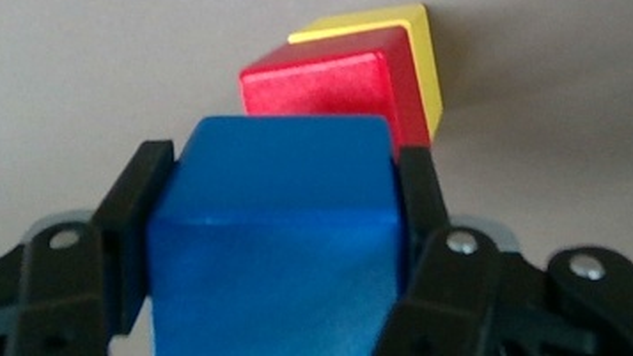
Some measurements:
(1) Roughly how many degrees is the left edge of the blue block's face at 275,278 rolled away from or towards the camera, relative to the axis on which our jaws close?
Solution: away by 1°
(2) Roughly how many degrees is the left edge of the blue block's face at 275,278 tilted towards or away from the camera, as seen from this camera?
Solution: away by 5°
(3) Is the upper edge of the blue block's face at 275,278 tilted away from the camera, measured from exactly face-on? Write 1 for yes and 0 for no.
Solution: 0
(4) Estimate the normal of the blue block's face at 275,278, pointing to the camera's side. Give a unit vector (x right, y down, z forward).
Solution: [-0.03, 0.36, -0.93]
